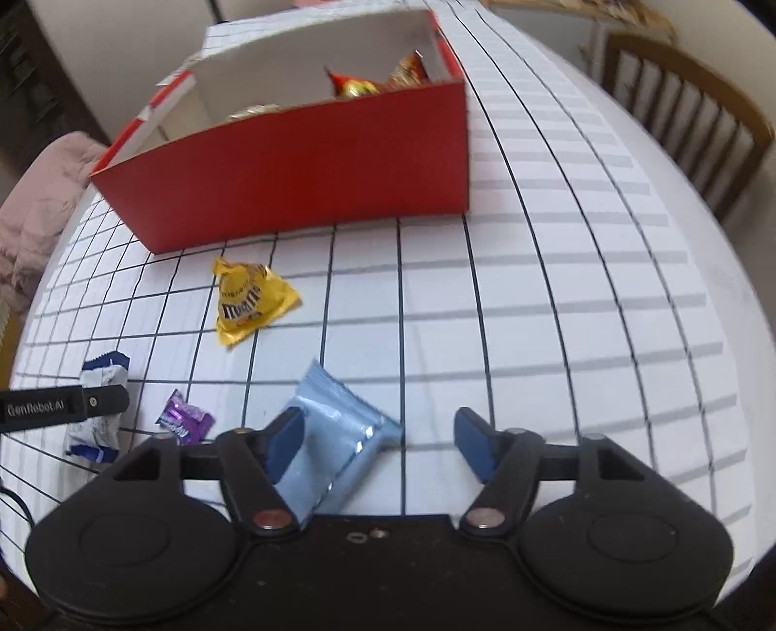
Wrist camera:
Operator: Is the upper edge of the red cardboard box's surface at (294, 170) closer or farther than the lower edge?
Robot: closer
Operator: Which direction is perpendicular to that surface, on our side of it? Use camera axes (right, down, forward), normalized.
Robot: (-0.01, 0.91, -0.42)
